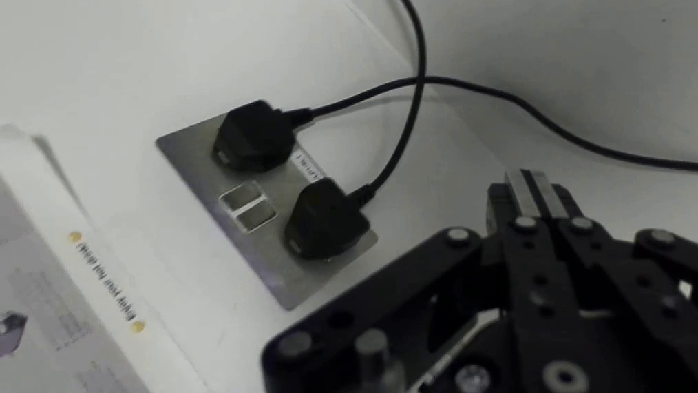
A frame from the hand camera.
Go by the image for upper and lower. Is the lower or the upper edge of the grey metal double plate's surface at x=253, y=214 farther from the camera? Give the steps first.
Normal (right, down, forward): x=0.32, y=-0.48, z=-0.81
Result: upper
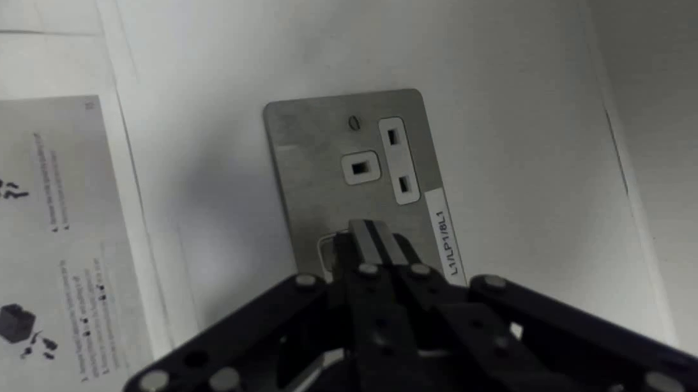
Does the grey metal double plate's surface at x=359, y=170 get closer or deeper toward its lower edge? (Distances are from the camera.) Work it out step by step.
Normal (right, down, forward): x=0.56, y=-0.14, z=-0.82
Result: closer
